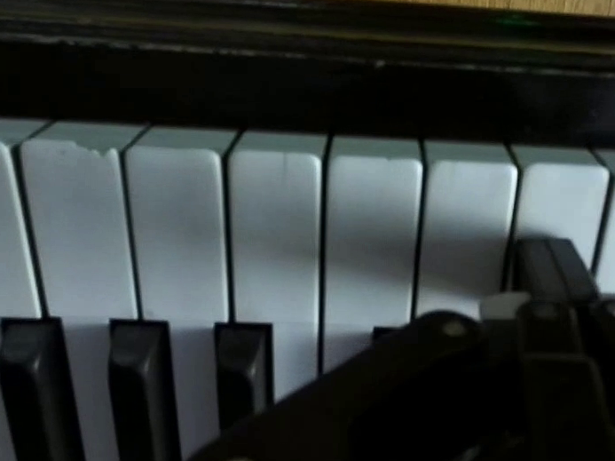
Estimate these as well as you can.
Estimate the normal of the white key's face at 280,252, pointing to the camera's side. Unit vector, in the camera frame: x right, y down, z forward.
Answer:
x=-0.09, y=0.43, z=-0.90
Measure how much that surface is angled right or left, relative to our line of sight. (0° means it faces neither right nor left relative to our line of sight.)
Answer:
left by 8°
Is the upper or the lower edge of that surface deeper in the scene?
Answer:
the lower edge
